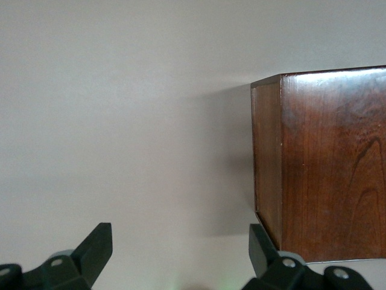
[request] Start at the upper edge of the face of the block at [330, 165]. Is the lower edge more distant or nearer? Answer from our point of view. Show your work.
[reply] Normal (right, down, forward): [-0.03, 0.17, -0.98]
Result: More distant.
